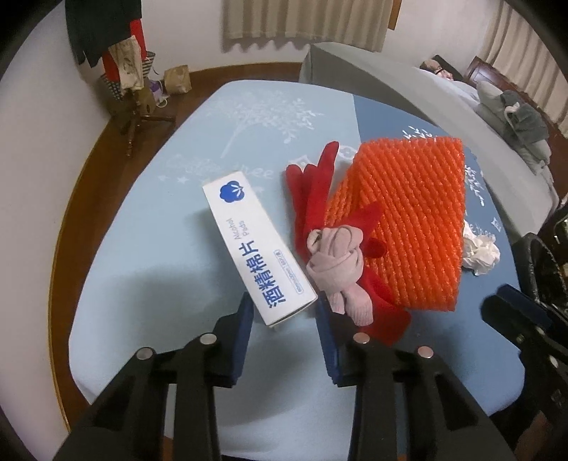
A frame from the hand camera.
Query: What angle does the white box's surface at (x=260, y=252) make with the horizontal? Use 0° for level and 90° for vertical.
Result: 3°
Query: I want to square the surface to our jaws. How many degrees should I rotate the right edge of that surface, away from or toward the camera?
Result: Turn it toward the camera by 2°
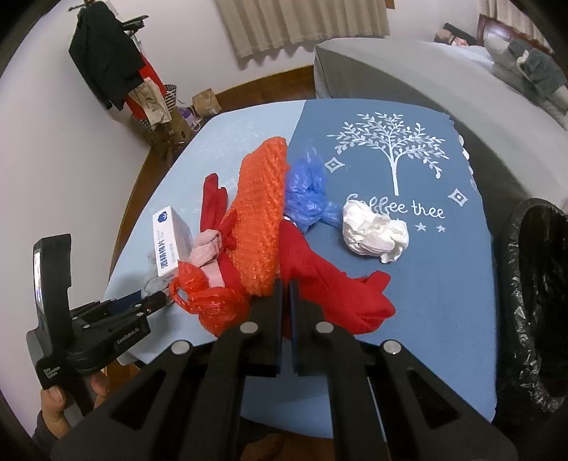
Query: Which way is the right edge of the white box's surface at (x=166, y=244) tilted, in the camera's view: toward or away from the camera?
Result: Toward the camera
